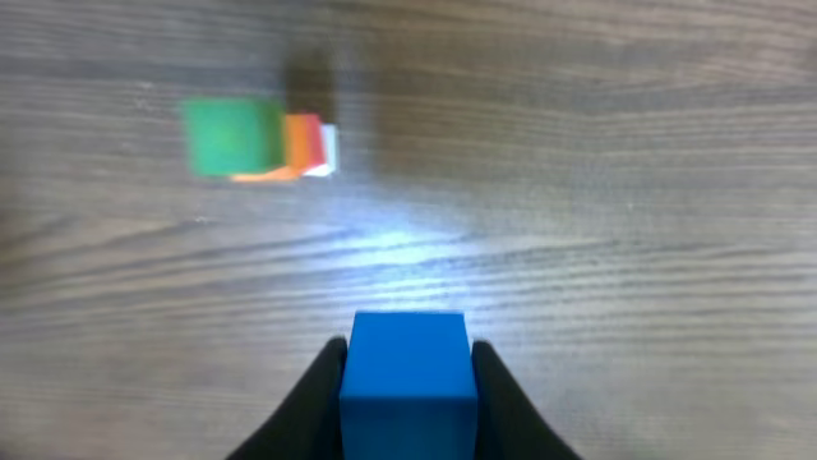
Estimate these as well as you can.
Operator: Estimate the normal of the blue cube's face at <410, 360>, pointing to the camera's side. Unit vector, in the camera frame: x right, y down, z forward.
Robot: x=0.01, y=-0.87, z=-0.50
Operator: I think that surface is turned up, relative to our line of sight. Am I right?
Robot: Yes
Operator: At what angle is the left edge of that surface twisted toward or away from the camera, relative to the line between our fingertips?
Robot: 1° away from the camera
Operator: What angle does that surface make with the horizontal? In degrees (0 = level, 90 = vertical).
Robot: 74°
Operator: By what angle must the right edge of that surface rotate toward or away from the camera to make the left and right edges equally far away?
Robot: Turn it 1° toward the camera
